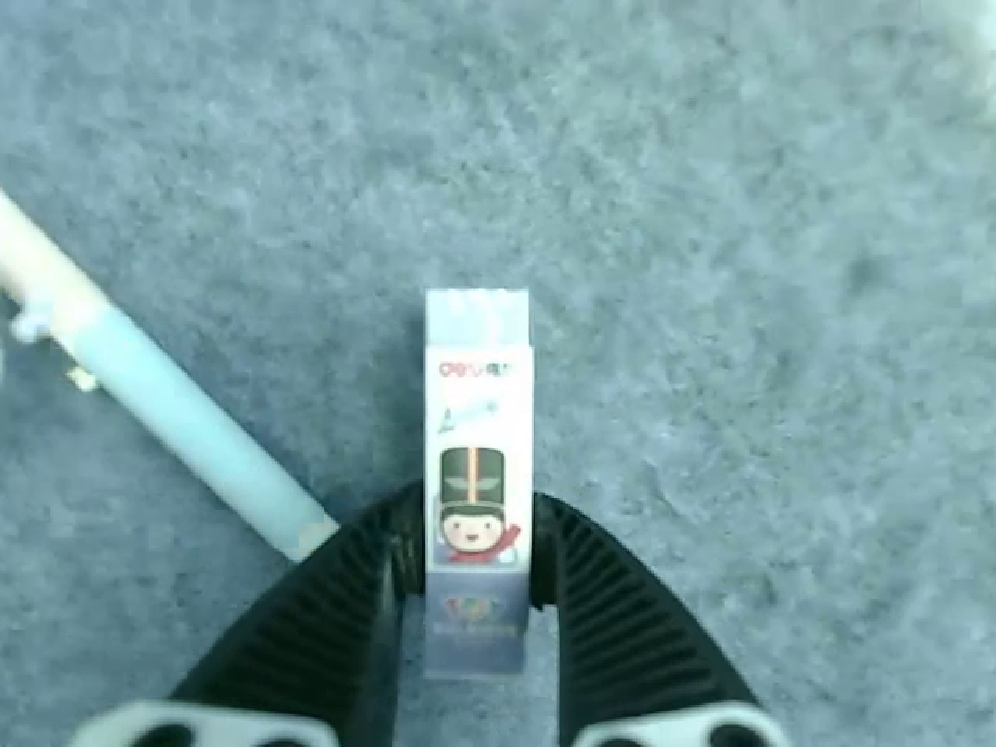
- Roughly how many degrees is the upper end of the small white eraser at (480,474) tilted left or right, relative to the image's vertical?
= 0°
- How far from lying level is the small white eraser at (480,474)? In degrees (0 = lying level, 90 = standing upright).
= 5°
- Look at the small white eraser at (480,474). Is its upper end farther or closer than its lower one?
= closer
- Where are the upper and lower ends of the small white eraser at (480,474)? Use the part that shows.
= (481,289) and (478,675)
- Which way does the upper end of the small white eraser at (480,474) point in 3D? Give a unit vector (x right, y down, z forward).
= (0.01, -0.99, -0.14)
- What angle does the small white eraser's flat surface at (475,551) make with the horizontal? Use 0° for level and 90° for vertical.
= 4°
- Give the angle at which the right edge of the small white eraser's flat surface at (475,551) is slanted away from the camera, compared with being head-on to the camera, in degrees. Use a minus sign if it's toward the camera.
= -2
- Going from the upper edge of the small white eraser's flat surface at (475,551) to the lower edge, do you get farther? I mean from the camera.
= yes
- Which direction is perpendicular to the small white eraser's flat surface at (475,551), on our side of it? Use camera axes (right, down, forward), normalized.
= (0.00, 0.17, -0.98)
